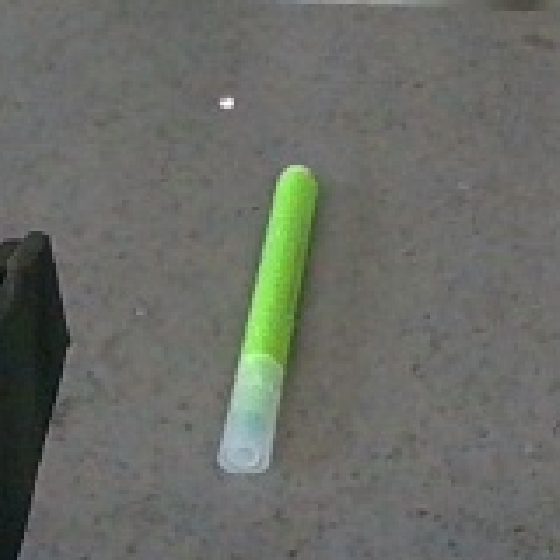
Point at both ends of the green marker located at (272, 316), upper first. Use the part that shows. (302, 166) and (241, 473)
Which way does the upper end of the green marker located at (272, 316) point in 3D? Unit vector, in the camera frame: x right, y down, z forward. x=0.14, y=-0.72, z=0.68
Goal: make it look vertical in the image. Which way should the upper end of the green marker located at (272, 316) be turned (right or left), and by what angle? Turn it left by 11 deg.
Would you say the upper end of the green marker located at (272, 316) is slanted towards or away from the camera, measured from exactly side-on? Away from the camera.
